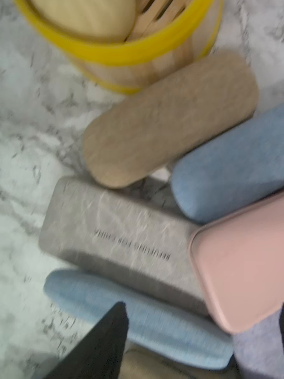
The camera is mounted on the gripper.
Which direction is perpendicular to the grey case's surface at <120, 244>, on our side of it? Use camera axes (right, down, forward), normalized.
(-0.26, 0.02, -0.96)
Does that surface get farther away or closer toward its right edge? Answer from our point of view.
Closer.
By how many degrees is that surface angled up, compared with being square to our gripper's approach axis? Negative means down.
25
